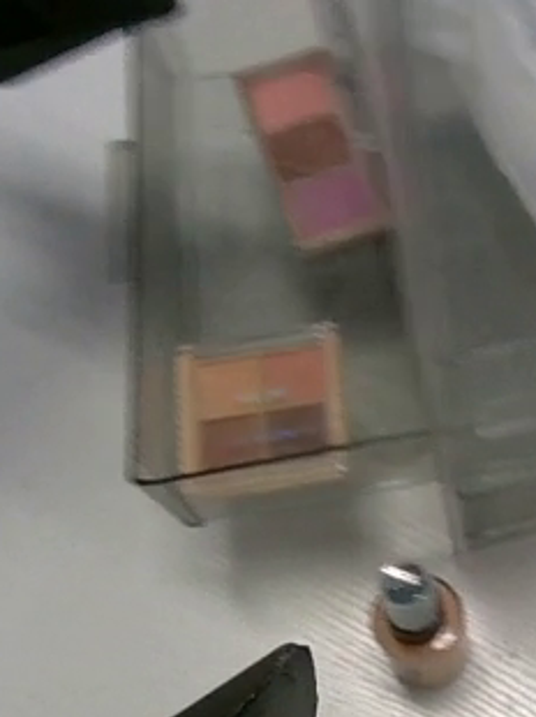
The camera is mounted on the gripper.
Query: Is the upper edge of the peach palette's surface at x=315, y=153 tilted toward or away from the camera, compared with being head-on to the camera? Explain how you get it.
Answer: Normal (right, down, forward): x=-0.26, y=-0.50, z=-0.83
Result: Away
